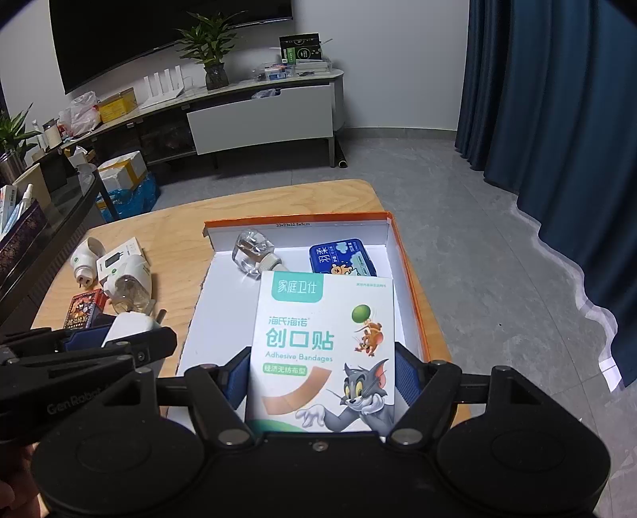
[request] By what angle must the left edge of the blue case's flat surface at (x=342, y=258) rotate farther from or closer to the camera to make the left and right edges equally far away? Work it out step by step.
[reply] Normal (right, down, forward): [-0.06, -0.70, -0.71]
Result: 0°
